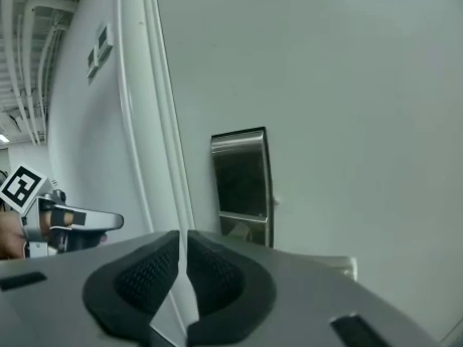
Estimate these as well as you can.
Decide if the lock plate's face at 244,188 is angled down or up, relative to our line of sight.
down
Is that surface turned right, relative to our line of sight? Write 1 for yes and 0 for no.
0
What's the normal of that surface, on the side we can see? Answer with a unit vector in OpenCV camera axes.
x=-0.40, y=0.19, z=-0.89
